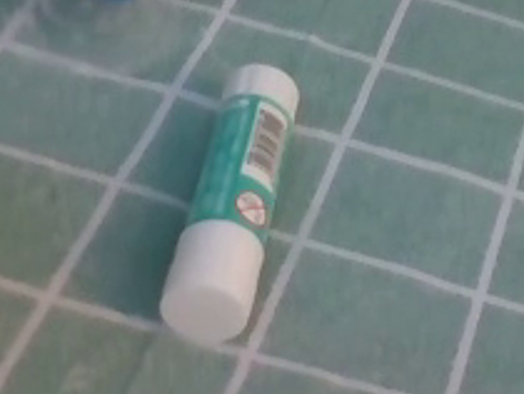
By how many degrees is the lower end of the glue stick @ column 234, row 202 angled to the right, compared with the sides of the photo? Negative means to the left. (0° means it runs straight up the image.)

-15

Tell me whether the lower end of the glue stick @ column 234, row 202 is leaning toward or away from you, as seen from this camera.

toward

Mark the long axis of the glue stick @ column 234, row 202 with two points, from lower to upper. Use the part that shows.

column 197, row 341 and column 270, row 66

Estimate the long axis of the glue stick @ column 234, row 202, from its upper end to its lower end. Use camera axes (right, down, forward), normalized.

[-0.16, 0.68, -0.72]

